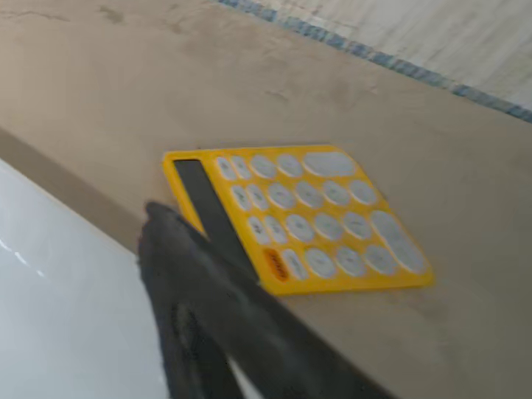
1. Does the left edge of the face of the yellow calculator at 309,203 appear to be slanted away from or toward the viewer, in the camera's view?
toward the viewer
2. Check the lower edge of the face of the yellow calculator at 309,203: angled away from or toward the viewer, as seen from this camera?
toward the viewer
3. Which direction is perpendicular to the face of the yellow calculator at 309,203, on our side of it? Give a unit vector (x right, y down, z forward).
(0.47, -0.47, -0.75)
